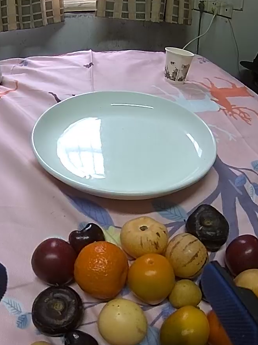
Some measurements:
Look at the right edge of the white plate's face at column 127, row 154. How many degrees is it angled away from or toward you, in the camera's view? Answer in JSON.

{"direction": "away", "degrees": 7}

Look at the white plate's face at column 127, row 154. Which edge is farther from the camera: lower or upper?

Upper

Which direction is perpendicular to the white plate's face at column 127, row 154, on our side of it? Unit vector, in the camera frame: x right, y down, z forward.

x=0.09, y=-0.74, z=-0.67

